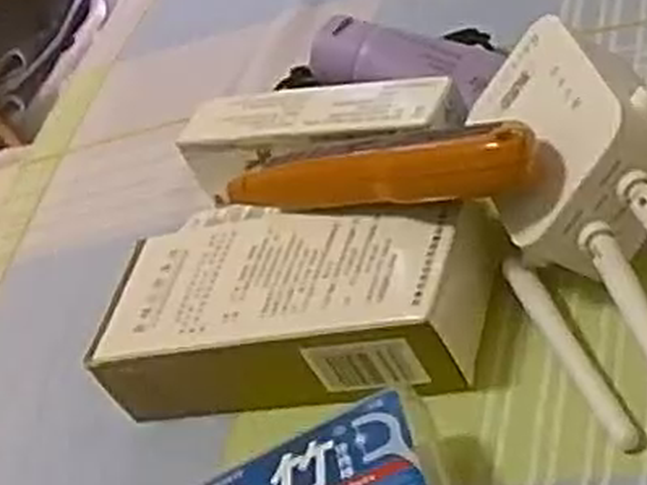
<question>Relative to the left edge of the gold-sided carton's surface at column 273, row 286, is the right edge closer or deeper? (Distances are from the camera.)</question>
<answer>Closer.</answer>
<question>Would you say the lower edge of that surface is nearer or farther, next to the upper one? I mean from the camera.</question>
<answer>Nearer.</answer>
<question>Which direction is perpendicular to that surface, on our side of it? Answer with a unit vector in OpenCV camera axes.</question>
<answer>[-0.45, -0.68, -0.58]</answer>
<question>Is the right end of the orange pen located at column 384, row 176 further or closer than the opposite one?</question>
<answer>Closer.</answer>
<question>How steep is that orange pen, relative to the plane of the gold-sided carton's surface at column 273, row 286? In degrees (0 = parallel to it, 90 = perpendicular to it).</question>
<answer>7°.</answer>
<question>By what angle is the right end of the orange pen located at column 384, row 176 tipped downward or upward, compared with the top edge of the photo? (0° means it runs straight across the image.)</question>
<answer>Up by 6°.</answer>
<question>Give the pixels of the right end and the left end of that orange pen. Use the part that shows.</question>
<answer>column 548, row 161 and column 221, row 194</answer>
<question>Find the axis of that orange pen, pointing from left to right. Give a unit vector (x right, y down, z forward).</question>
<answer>[0.70, -0.04, -0.71]</answer>
